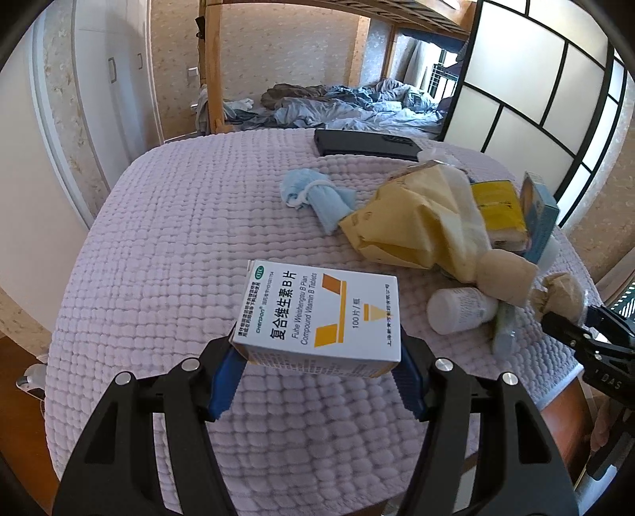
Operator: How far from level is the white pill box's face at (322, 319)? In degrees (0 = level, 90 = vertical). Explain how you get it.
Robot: Normal (right, down, forward): [0.06, -0.55, -0.83]
Up: [0.10, -0.62, -0.78]
Result: 5 degrees
